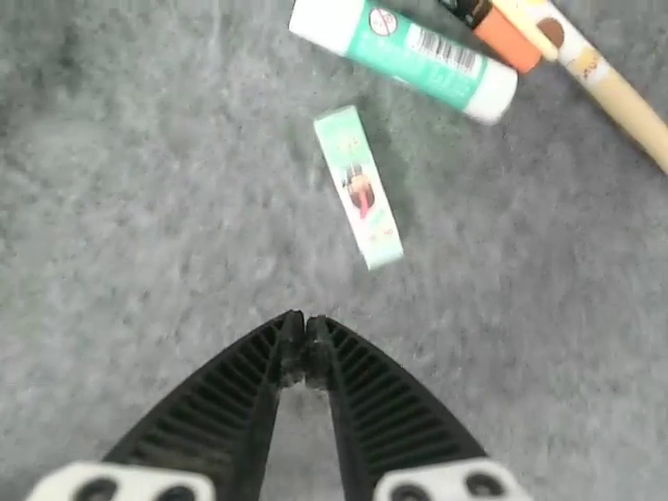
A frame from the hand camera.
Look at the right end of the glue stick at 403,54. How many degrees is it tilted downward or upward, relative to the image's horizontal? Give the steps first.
Ends: right 511,100; left 293,7
Result: 23 degrees down
